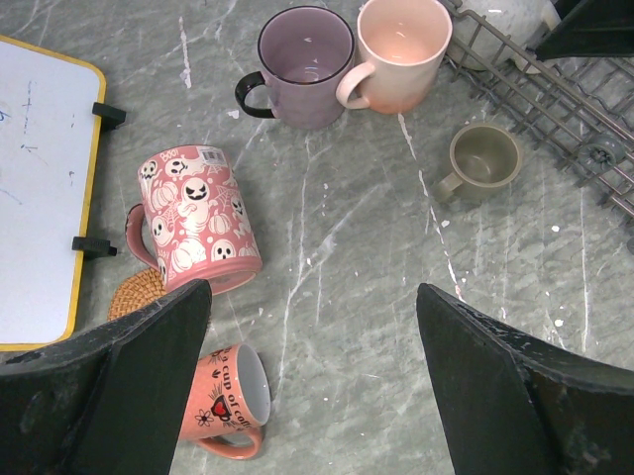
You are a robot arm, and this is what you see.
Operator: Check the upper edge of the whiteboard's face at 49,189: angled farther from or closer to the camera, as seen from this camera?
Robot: farther
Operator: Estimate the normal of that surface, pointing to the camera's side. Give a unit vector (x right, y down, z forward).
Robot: [0.55, -0.24, -0.80]
